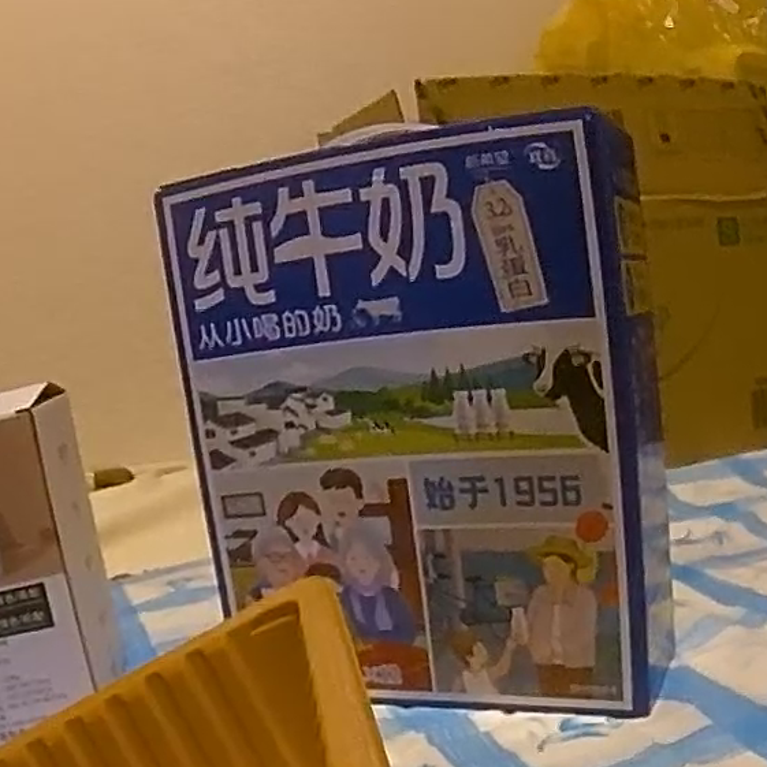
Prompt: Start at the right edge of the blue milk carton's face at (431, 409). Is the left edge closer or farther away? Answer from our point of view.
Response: farther away

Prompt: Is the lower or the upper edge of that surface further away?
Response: the lower edge

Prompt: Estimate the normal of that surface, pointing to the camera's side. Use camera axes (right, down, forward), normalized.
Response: (-0.40, 0.11, -0.91)

